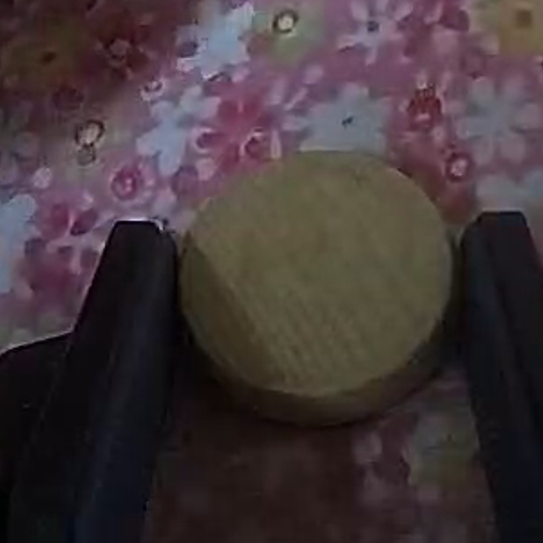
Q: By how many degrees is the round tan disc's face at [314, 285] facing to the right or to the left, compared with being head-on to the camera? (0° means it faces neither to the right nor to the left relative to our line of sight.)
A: 8 degrees to the left
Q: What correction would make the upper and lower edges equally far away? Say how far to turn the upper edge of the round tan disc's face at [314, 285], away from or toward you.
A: turn it 27 degrees toward me
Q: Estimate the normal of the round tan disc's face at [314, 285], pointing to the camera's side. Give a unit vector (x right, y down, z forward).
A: [-0.15, -0.46, -0.87]
